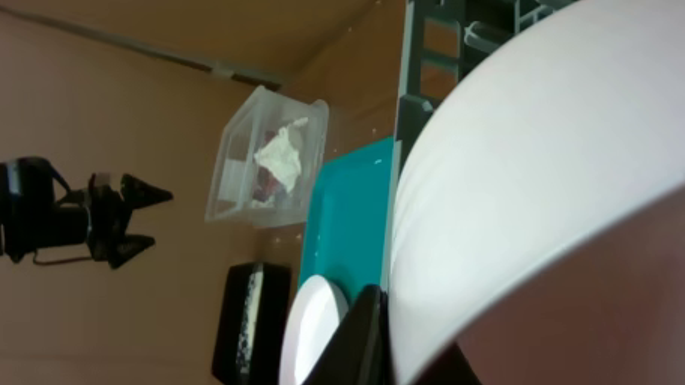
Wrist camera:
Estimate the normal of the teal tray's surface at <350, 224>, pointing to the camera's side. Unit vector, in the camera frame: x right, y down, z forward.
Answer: x=-0.91, y=-0.19, z=-0.37
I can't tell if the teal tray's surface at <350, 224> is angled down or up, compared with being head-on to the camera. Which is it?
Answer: up
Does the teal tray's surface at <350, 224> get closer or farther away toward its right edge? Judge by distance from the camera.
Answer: closer
